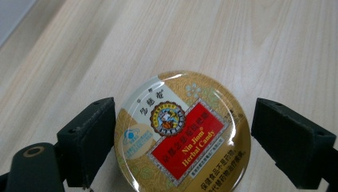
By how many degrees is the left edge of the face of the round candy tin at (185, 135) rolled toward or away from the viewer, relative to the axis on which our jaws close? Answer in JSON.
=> {"direction": "toward", "degrees": 4}
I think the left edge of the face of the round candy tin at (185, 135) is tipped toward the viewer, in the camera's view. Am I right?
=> yes
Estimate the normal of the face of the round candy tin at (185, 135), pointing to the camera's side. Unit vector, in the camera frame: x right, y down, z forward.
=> [0.07, -0.27, -0.96]
